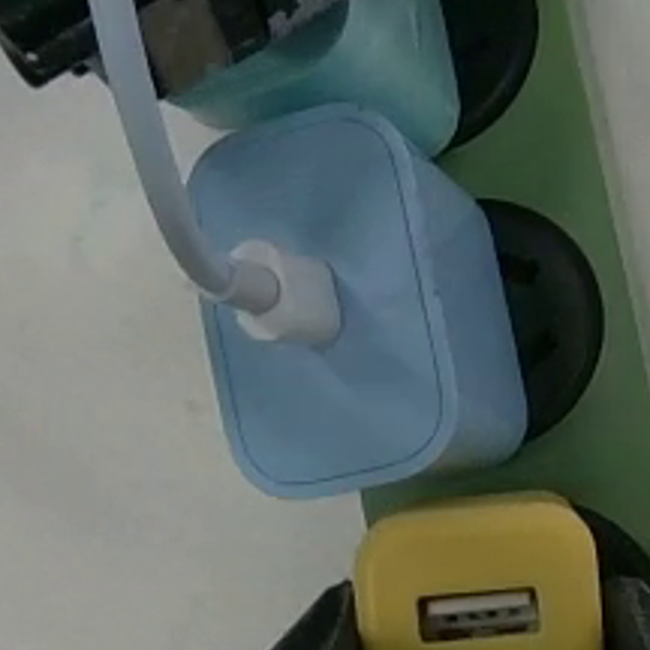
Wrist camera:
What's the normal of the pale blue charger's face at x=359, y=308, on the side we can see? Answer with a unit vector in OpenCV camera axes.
x=-0.34, y=-0.04, z=-0.94

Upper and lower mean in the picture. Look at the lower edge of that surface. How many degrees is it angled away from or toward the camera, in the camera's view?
3° toward the camera.

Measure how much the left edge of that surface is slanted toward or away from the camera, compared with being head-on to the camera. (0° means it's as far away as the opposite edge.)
18° away from the camera.

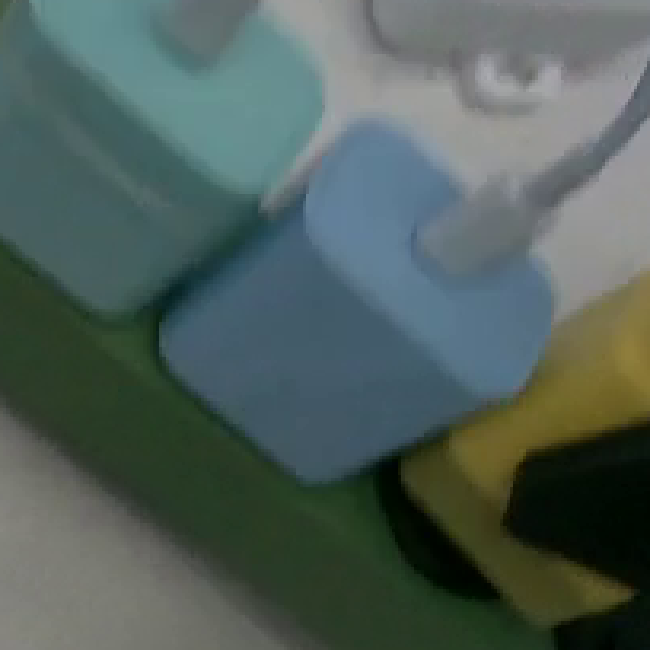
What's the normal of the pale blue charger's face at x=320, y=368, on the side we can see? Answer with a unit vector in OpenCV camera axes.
x=-0.33, y=0.65, z=-0.68

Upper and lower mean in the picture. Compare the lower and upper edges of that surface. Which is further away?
The lower edge.

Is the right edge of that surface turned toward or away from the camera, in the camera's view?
Toward the camera.

